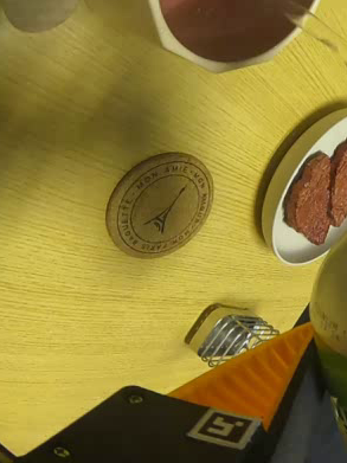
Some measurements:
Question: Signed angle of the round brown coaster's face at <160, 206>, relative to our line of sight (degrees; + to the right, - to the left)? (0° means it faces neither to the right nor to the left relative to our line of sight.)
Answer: 35

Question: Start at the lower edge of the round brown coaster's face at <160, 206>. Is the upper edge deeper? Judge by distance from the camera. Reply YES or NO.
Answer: NO

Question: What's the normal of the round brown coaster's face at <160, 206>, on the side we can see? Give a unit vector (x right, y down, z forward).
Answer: (0.55, 0.47, -0.69)

